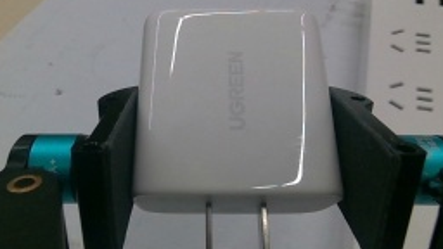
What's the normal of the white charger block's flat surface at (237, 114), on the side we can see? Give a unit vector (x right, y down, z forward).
[0.03, -0.36, -0.93]
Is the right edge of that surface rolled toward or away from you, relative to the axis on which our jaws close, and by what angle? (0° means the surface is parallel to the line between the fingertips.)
toward me by 2°
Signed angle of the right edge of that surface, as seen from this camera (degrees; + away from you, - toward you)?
4
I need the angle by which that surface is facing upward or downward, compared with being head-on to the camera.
upward by 23°
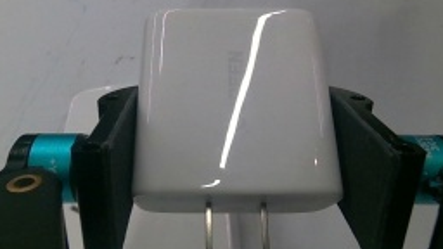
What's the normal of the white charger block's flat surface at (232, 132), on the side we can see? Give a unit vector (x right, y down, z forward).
[0.03, -0.26, -0.96]
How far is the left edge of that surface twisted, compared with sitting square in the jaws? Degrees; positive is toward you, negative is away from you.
-2
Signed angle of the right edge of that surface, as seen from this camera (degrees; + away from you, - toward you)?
3
